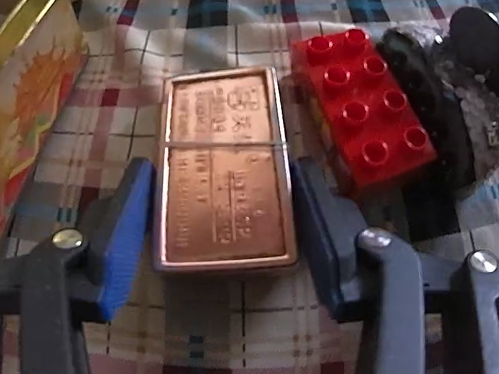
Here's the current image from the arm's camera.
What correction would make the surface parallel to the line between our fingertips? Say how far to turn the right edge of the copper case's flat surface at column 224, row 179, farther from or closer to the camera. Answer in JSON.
{"turn": "farther", "degrees": 7}
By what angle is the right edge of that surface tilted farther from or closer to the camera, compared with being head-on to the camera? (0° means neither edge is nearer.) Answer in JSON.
{"direction": "closer", "degrees": 6}
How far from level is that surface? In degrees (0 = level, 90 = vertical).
4 degrees
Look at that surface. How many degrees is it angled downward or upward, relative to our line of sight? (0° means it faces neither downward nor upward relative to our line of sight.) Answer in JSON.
{"direction": "up", "degrees": 26}
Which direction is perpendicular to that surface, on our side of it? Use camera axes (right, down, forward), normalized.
(-0.04, -0.41, -0.91)
